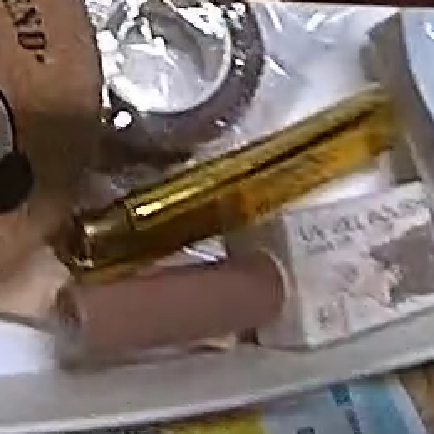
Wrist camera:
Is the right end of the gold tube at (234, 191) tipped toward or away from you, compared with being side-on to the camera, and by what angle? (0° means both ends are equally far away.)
Away by 19 deg
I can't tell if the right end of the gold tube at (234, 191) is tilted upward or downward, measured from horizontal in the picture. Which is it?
Up
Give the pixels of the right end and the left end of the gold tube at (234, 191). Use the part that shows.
(400, 109) and (62, 261)
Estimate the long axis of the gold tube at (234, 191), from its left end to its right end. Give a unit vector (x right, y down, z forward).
x=0.86, y=-0.41, z=0.30
